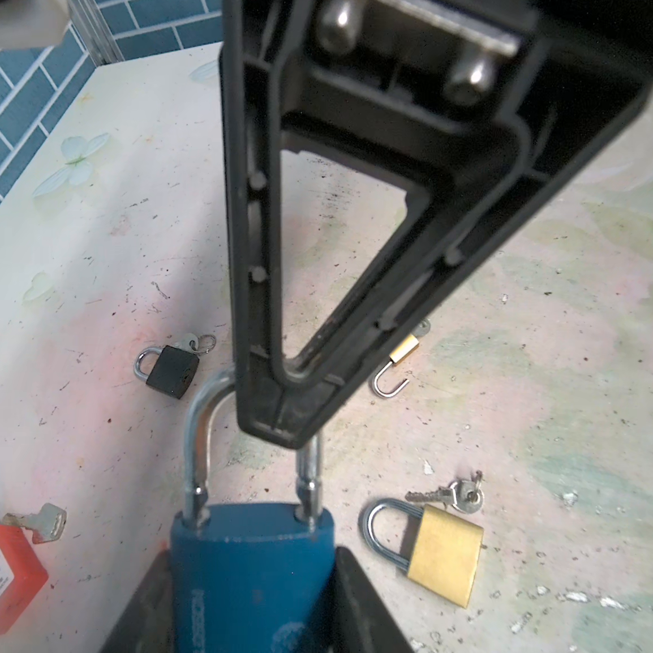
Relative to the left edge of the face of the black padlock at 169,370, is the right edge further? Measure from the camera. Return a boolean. False
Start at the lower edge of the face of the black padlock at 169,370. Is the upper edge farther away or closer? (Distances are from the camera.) Farther away
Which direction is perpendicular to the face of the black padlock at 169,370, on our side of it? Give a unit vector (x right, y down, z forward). x=-0.13, y=-0.52, z=-0.85
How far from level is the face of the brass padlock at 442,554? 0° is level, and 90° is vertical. 2°
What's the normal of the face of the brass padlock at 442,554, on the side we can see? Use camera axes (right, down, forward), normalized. x=-0.13, y=-0.48, z=-0.87
